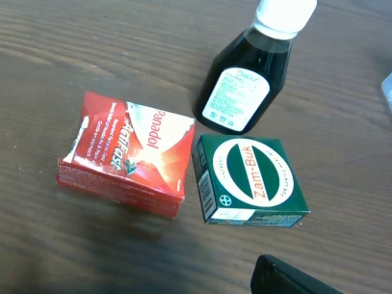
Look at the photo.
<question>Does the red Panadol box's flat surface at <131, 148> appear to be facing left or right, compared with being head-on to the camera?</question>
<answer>right</answer>
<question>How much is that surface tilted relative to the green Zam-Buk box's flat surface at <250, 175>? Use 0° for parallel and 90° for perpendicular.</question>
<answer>5°</answer>
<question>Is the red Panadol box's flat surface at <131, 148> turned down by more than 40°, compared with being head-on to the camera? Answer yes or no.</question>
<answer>no</answer>
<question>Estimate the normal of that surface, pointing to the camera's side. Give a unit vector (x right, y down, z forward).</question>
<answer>x=0.35, y=-0.51, z=-0.78</answer>
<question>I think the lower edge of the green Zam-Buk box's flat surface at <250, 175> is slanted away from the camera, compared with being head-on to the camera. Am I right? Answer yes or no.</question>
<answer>no</answer>
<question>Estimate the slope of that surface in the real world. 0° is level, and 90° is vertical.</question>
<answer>3°</answer>
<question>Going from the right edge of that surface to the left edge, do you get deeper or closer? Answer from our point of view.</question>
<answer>closer</answer>
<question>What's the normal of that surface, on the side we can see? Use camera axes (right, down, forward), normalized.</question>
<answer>x=0.28, y=-0.57, z=-0.77</answer>
